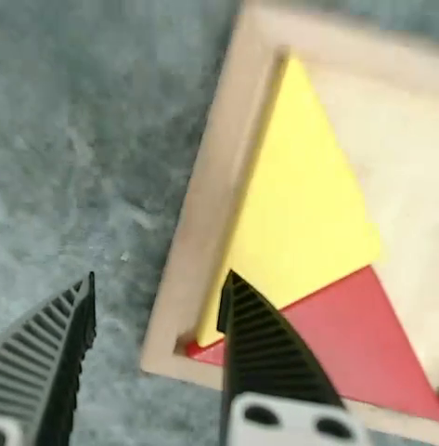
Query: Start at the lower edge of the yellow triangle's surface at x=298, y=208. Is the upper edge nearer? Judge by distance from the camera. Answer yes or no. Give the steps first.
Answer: Normal (right, down, forward): (0.17, 0.43, -0.89)
Result: yes
